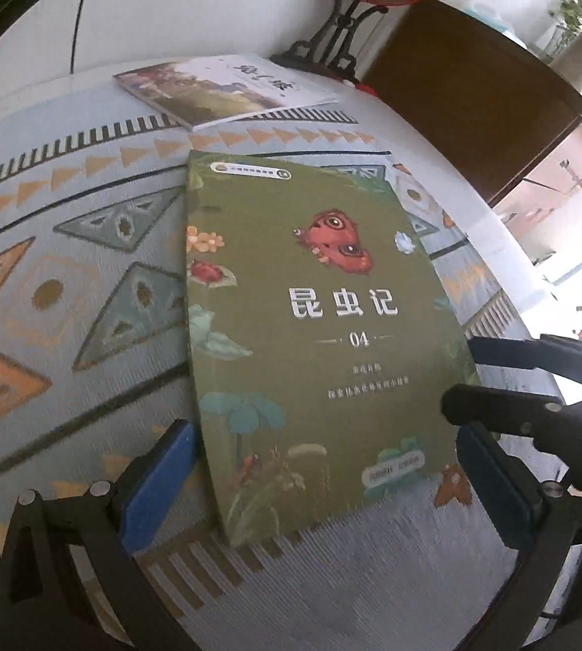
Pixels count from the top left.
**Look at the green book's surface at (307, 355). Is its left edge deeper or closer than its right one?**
Closer

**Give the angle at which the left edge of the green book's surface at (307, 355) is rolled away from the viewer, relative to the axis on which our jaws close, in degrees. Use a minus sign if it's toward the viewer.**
-23

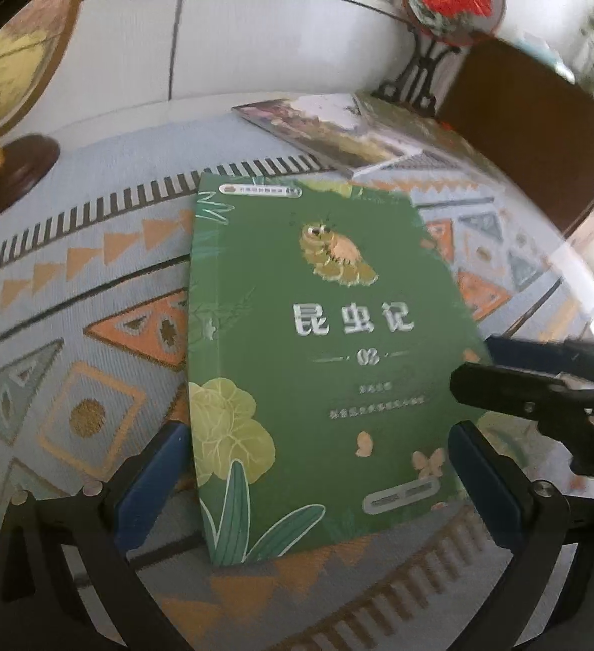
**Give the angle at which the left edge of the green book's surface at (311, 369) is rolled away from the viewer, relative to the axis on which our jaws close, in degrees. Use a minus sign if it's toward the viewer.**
-14

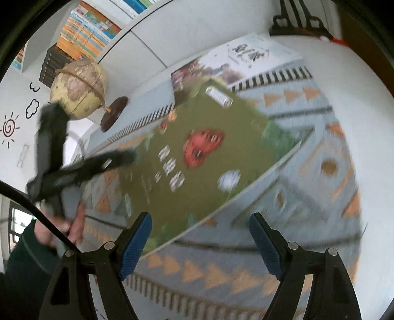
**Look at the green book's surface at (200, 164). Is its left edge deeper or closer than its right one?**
Deeper

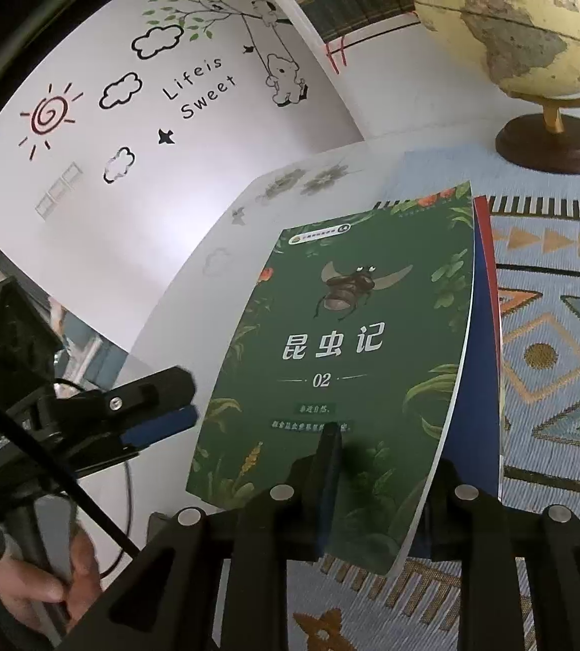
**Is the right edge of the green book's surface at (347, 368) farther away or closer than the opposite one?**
Closer

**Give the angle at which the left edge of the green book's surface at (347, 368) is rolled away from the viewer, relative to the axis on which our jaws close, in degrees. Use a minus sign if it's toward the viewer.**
25

